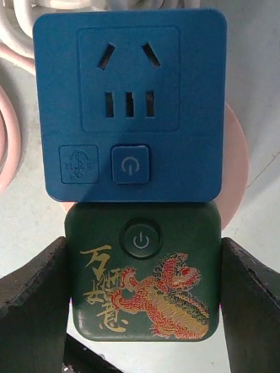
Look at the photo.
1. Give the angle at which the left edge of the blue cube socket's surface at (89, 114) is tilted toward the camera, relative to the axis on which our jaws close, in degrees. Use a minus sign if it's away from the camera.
-2
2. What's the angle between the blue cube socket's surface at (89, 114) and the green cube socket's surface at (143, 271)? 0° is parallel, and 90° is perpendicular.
2 deg
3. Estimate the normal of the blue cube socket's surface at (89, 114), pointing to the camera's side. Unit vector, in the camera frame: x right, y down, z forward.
[-0.06, 0.26, -0.97]
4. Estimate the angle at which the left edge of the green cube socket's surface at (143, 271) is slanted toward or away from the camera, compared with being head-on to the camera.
away from the camera by 3 deg
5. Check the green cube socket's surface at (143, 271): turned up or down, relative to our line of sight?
down
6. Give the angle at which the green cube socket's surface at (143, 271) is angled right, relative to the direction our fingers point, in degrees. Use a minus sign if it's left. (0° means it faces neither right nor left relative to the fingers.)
-2
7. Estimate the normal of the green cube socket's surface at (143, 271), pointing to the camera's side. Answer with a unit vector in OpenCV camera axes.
[-0.05, 0.22, -0.97]
